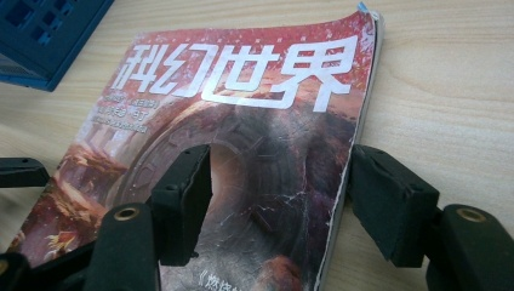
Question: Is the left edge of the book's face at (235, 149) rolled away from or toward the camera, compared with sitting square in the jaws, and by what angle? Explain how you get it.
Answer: Normal (right, down, forward): [-0.37, -0.42, -0.83]
Line between the fingertips: [1.00, 0.01, 0.01]
Result: 22 degrees away

